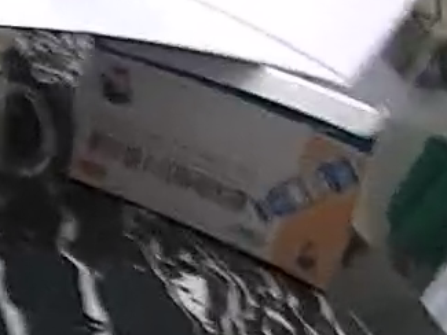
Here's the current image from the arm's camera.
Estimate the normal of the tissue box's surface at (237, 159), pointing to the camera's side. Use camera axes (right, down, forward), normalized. [-0.19, 0.19, -0.96]
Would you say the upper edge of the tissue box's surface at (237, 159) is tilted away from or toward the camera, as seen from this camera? Toward.
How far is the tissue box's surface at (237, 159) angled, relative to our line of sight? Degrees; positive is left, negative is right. 10
